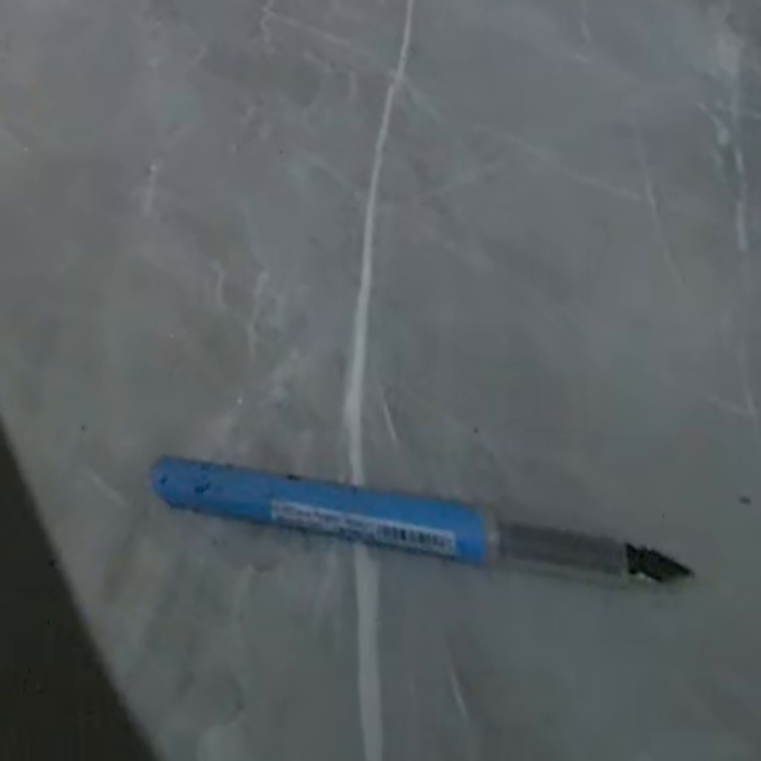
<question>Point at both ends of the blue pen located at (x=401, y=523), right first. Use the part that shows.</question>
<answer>(x=692, y=574) and (x=150, y=479)</answer>
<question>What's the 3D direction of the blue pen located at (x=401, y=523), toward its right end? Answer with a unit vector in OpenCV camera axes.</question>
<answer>(1.00, 0.02, 0.05)</answer>
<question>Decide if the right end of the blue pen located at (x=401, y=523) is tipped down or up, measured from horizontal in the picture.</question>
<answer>down</answer>
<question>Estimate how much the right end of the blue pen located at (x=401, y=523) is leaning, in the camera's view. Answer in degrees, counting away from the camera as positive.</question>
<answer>3</answer>
